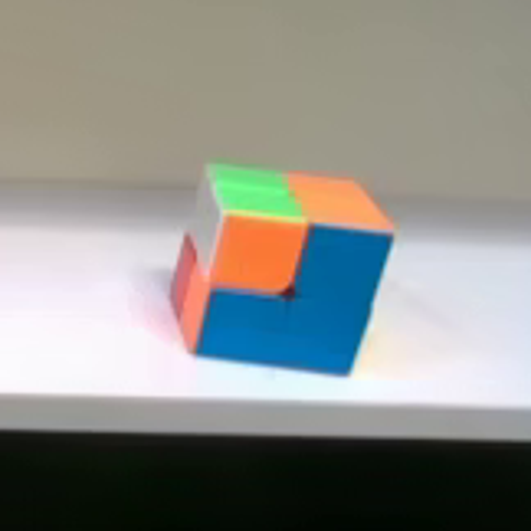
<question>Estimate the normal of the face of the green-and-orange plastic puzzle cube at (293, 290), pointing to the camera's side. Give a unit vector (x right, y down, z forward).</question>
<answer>[0.21, 0.34, -0.92]</answer>
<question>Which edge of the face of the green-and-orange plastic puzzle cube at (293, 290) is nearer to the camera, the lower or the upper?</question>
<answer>The upper edge.</answer>
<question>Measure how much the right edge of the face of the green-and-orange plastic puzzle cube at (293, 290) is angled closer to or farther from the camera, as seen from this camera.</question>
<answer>14 degrees farther from the camera.</answer>
